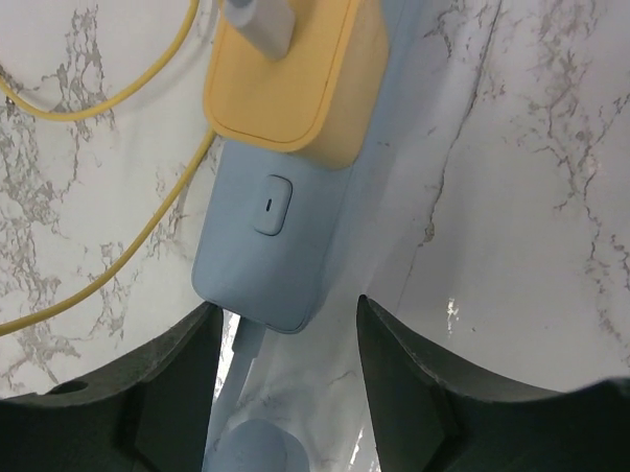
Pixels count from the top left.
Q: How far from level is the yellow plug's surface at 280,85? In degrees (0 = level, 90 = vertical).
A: 4 deg
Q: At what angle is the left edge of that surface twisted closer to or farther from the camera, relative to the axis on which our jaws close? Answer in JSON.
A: {"direction": "farther", "degrees": 16}
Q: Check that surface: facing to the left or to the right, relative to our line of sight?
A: Left
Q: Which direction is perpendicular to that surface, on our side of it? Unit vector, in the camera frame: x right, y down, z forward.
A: (-0.22, 0.06, -0.97)
